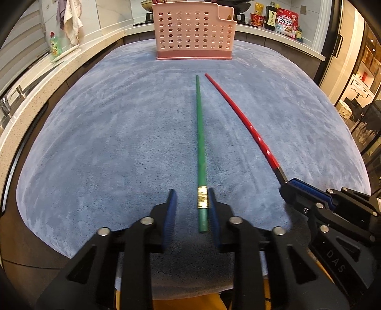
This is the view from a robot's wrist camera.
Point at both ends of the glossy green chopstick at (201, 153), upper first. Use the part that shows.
(197, 75) and (203, 232)
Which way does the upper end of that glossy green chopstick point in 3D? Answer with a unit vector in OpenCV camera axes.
x=0.01, y=-0.84, z=0.54
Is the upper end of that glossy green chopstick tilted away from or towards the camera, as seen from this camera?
away from the camera
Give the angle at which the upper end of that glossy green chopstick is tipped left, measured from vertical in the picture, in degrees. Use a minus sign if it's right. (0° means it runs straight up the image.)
2
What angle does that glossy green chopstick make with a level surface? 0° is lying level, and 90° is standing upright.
1°
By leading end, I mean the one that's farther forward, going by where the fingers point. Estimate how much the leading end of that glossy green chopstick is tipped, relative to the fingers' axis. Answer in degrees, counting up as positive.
42
